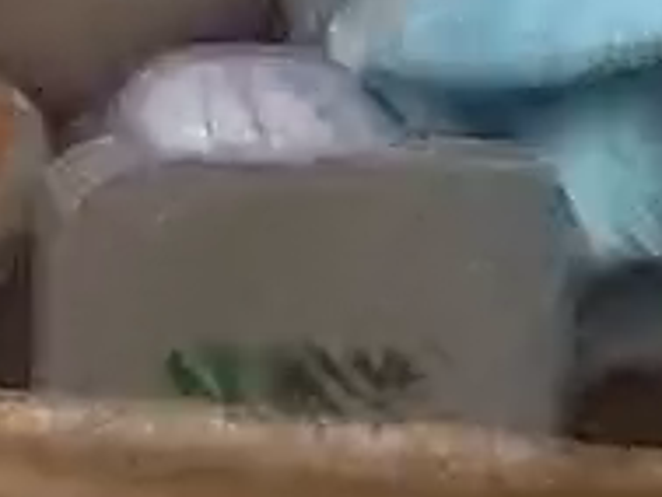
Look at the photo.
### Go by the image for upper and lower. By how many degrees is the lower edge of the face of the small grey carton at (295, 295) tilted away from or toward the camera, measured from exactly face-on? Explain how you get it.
Normal (right, down, forward): (-0.05, -0.05, -1.00)
Result: toward by 2°

